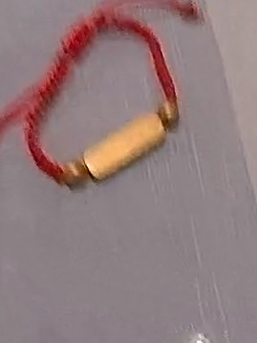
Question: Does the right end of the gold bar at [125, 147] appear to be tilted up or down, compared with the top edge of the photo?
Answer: Up.

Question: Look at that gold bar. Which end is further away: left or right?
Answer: Right.

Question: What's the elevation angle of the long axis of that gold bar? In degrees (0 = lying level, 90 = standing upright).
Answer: 2°.

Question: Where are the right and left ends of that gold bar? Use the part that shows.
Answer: [164, 123] and [85, 171]

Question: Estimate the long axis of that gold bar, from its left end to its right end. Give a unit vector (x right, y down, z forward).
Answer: x=0.83, y=-0.51, z=0.22

